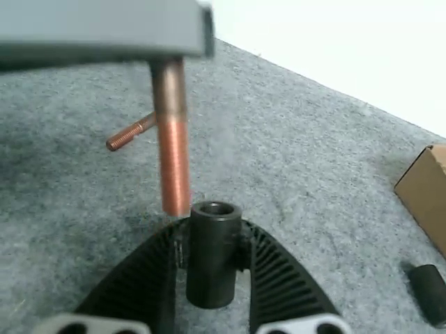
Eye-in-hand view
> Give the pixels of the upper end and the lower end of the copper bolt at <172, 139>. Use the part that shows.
<167, 58> and <176, 216>
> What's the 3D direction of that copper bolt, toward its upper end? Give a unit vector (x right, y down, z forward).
(-0.02, -0.97, -0.24)
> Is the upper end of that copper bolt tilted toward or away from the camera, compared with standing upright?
Away
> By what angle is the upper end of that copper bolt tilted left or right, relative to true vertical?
Left by 12 degrees
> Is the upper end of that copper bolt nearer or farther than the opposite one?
Nearer
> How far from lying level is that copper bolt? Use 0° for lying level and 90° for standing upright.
59 degrees
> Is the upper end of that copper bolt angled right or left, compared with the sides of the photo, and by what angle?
Left by 3 degrees
